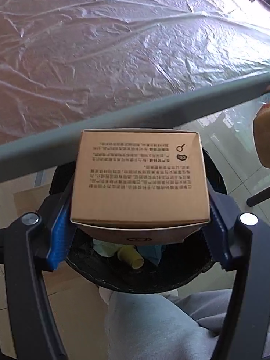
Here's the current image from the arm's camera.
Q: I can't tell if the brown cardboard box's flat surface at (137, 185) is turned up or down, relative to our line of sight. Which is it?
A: Up
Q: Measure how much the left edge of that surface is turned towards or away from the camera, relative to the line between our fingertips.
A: Towards by 1°
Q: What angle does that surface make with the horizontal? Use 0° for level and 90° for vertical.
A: 6°
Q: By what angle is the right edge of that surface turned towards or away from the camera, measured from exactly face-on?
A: Away by 2°
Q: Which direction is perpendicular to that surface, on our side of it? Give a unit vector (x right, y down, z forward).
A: [0.03, -0.37, -0.93]
